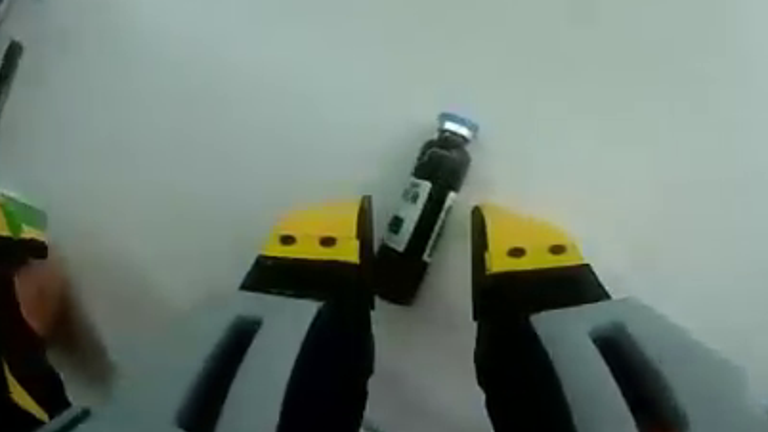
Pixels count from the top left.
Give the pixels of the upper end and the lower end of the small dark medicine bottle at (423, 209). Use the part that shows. (460, 116) and (385, 299)
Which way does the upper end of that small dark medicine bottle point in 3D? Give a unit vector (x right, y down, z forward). (0.38, -0.92, -0.06)
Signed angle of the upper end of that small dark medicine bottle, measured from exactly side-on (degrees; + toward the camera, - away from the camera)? 0
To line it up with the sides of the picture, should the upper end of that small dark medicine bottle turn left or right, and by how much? Turn it 22 deg left
